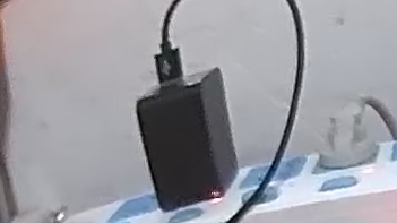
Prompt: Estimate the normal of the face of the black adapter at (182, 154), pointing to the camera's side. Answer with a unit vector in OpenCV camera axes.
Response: (-0.20, 0.26, -0.94)

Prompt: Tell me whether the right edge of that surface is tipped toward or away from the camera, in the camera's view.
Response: Toward.

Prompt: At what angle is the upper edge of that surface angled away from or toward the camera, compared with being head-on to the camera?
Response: Toward by 19 deg.

